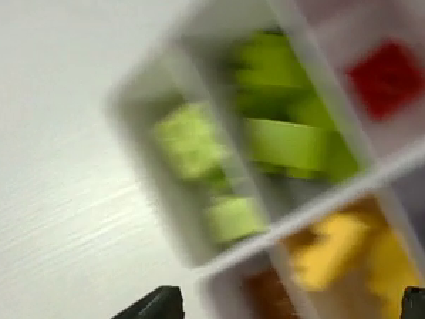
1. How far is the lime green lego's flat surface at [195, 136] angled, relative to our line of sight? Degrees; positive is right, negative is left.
-23
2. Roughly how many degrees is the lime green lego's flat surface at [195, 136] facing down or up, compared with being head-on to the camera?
4 degrees up
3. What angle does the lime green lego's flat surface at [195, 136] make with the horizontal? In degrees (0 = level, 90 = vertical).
2 degrees
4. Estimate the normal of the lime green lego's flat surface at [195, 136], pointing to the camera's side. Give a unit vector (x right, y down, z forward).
x=-0.36, y=-0.03, z=-0.93
